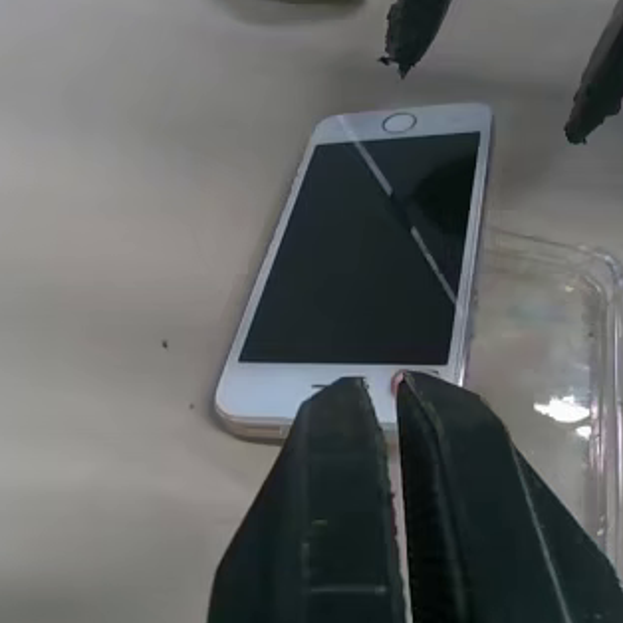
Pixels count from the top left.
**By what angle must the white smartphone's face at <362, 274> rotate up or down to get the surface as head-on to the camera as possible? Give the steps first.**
Normal (right, down, forward): [-0.10, -0.65, -0.75]
Result: turn it 43 deg down

